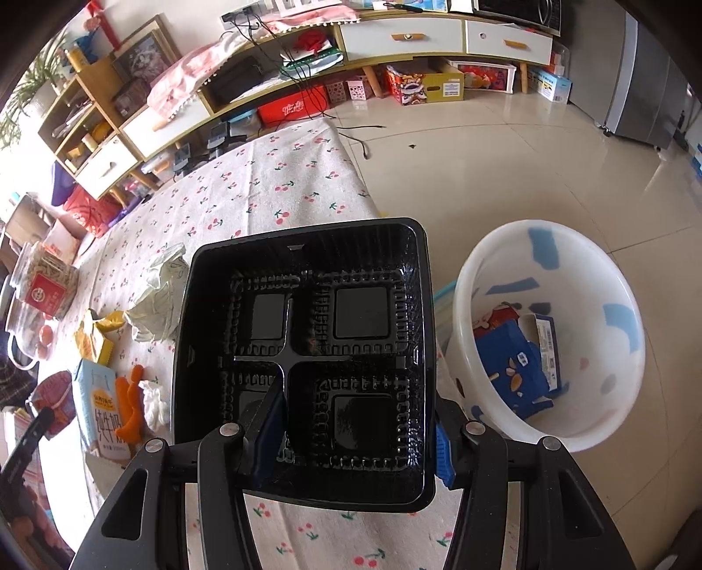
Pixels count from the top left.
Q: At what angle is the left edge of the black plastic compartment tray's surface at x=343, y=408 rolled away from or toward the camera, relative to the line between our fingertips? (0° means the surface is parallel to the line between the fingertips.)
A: away by 9 degrees
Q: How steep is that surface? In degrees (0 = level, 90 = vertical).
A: 3 degrees
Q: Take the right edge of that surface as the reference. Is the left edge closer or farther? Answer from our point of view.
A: farther
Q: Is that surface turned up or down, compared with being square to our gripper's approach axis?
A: up
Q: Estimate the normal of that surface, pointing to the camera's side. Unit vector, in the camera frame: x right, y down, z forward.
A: [-0.16, -0.41, -0.90]
